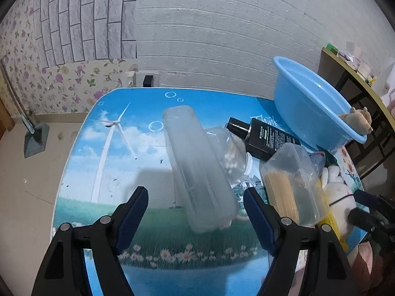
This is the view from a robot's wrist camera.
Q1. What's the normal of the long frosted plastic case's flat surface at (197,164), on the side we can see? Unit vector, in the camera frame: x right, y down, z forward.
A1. (0.13, -0.58, -0.80)

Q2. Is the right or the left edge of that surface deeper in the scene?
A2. Right.

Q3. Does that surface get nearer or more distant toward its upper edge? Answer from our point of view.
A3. More distant.

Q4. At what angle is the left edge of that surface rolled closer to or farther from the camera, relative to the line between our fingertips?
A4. 6 degrees closer.

